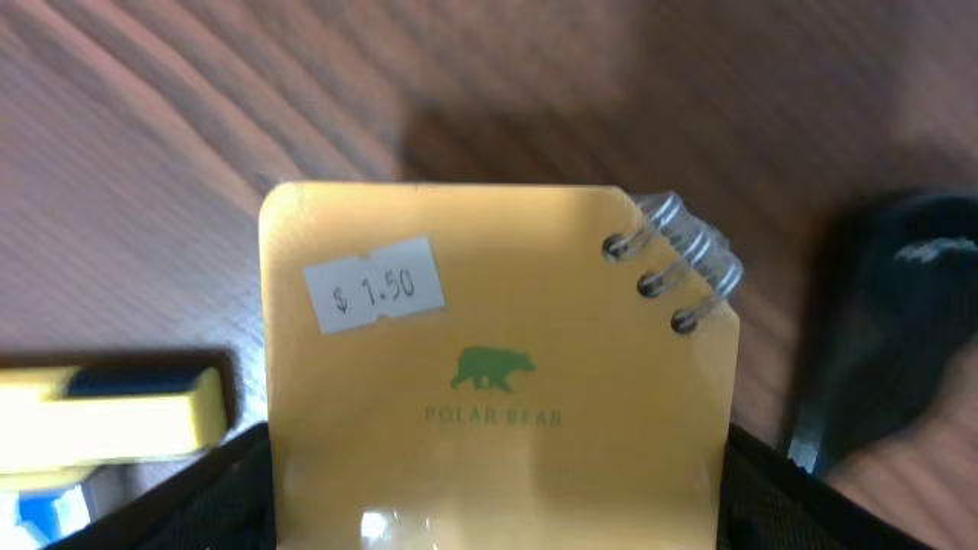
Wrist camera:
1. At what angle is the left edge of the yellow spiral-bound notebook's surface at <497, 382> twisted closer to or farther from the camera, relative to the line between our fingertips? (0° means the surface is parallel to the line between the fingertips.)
0 deg
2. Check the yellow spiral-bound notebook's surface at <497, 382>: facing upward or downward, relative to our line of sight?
Down
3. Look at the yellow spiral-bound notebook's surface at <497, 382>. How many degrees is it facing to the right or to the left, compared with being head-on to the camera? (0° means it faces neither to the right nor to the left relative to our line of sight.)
0 deg
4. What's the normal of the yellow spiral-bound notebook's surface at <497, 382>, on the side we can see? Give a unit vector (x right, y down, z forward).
[-0.02, 0.12, -0.99]
